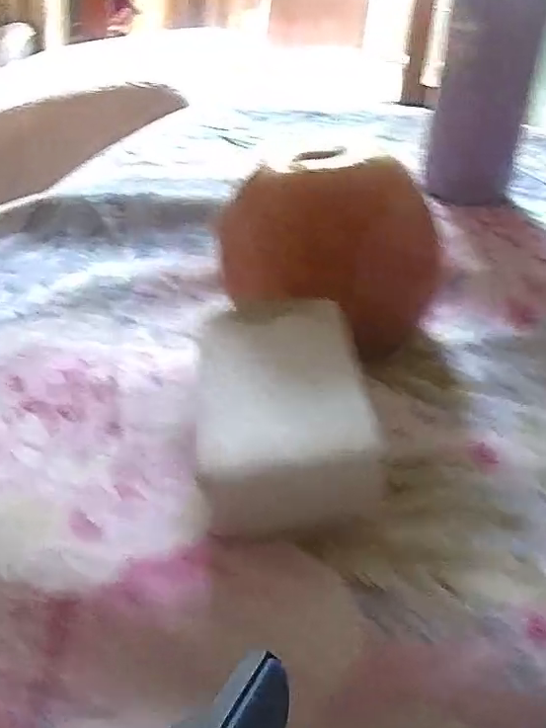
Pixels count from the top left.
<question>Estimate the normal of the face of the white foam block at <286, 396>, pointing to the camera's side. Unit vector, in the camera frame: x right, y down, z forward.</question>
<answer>x=-0.11, y=-0.79, z=-0.61</answer>
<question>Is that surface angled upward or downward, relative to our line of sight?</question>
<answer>up</answer>
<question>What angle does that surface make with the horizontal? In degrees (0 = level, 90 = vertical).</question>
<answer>4°</answer>
